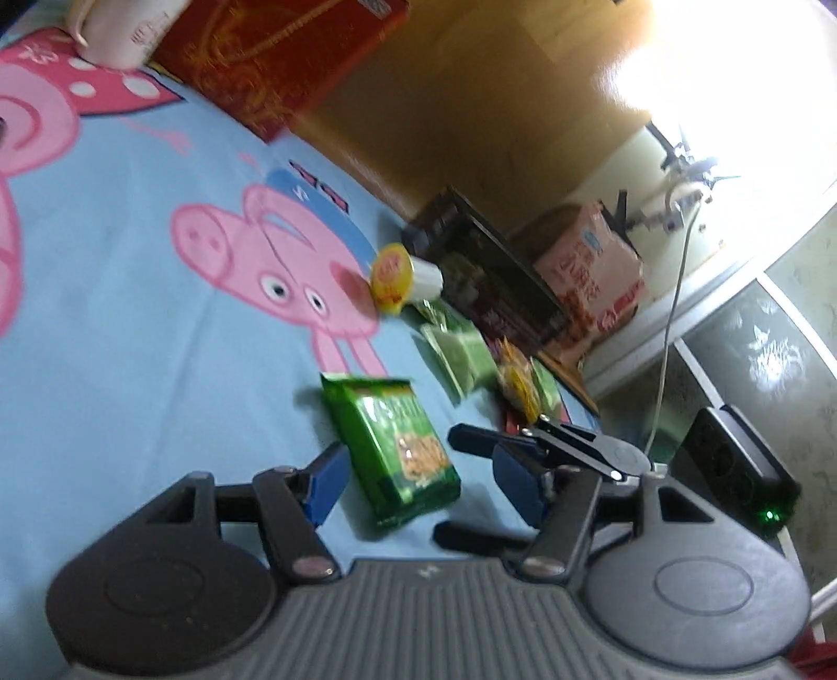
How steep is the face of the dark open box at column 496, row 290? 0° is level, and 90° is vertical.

86°

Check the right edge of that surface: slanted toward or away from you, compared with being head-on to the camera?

away

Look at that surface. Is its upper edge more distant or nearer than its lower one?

nearer

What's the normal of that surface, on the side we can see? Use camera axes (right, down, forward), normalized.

(0.09, 0.58, -0.81)

